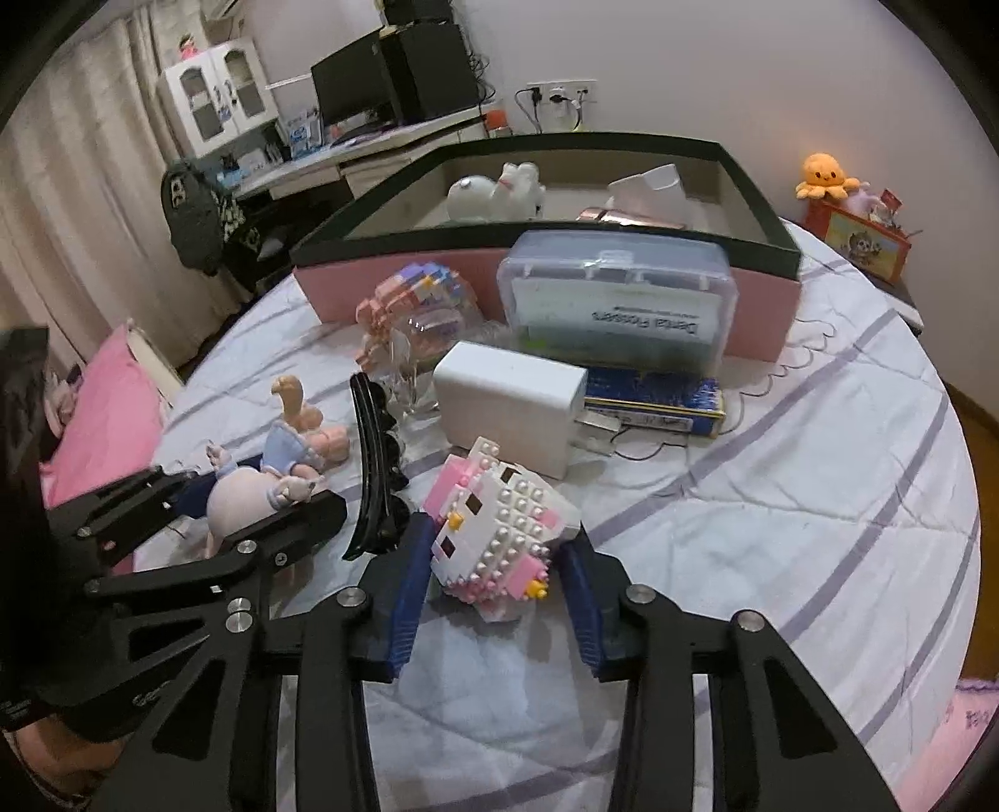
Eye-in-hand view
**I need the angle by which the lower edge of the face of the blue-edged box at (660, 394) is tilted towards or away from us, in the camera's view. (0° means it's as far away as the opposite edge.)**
38° towards

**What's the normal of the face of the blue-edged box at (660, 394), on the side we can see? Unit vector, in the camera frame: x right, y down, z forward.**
(-0.23, -0.58, -0.78)

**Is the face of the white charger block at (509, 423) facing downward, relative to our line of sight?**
Yep

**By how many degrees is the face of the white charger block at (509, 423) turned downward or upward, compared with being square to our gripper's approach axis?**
29° down

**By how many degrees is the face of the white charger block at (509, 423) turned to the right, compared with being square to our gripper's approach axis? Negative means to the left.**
-32

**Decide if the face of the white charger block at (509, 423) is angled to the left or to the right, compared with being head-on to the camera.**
Left

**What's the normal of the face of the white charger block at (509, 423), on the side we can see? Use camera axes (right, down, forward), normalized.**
(-0.46, 0.57, -0.68)

